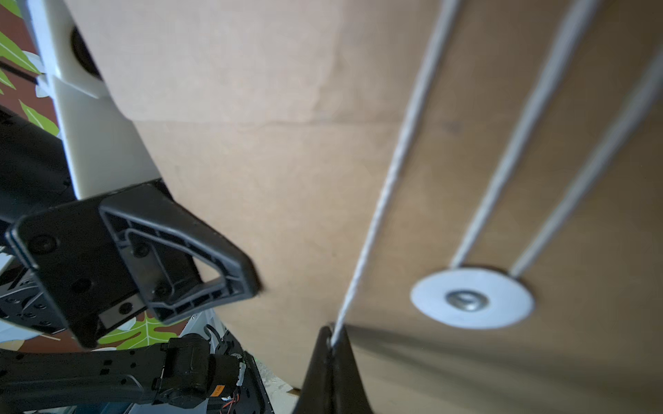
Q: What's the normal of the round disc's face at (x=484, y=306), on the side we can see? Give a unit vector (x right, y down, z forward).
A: x=-0.30, y=0.64, z=-0.71
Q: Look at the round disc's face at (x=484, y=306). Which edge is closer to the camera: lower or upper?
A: Upper.
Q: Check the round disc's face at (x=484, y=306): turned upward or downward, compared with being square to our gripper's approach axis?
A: Down.
